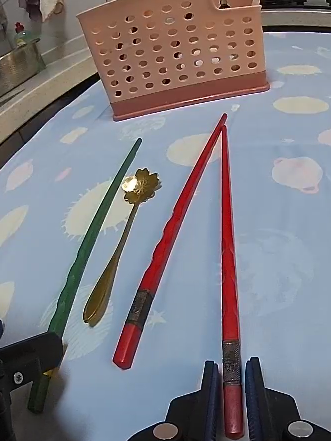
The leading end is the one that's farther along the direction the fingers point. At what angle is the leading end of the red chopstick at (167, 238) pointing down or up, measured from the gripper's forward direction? Up by 43 degrees
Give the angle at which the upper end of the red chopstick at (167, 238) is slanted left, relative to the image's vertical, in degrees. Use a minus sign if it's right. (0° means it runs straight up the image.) -23
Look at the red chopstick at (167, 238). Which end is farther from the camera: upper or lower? Upper
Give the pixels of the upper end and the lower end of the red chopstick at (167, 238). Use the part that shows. (225, 114) and (120, 368)
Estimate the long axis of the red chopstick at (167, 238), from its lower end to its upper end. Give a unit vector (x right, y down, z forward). (0.31, -0.69, 0.66)
